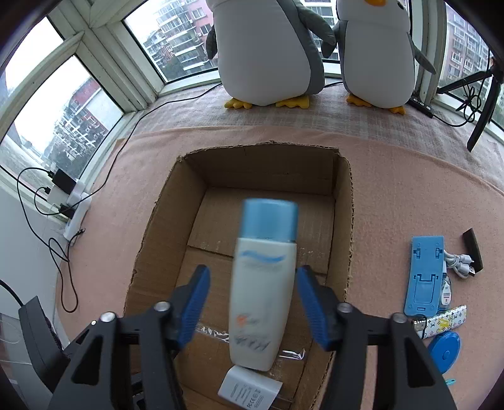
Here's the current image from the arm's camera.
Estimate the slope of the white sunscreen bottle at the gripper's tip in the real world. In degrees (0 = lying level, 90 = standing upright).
6°
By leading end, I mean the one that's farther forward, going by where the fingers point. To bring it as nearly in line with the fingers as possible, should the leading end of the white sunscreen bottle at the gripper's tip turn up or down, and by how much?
turn it down by 59°
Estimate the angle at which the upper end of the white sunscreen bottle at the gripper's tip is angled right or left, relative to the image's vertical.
right by 4°
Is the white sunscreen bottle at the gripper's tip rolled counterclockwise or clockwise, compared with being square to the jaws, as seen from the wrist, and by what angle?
clockwise by 4°
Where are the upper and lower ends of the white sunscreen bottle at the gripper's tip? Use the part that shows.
(266, 199) and (254, 370)
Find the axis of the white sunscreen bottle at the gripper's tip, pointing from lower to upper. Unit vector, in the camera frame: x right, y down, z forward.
x=0.07, y=-0.94, z=0.35
